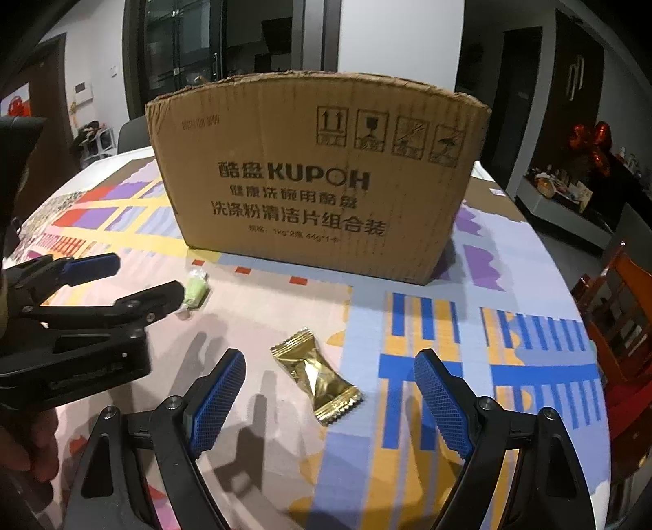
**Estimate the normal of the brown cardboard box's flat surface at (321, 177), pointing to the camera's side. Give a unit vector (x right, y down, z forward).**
(-0.21, 0.71, -0.67)

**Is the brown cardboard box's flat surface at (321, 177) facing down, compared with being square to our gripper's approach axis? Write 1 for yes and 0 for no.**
1

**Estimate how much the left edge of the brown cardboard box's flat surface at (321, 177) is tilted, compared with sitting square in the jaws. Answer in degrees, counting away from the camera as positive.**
11

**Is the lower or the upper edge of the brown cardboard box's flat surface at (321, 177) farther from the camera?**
The lower edge

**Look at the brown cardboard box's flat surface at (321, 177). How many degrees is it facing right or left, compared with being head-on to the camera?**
Left by 14°

